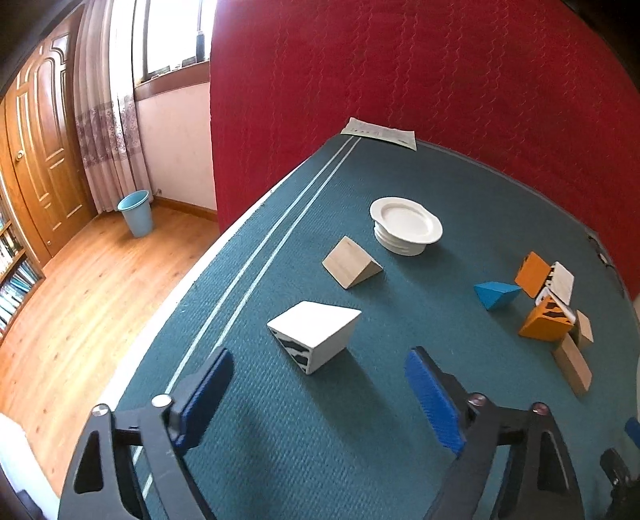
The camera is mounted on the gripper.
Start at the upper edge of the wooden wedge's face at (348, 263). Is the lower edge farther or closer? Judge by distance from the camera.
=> closer
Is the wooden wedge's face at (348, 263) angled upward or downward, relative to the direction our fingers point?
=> upward
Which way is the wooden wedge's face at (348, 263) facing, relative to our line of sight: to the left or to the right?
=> to the left
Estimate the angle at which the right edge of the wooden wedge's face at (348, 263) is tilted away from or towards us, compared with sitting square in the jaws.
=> 33° towards us
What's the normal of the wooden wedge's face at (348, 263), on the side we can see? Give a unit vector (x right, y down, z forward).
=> [-0.53, -0.23, -0.82]
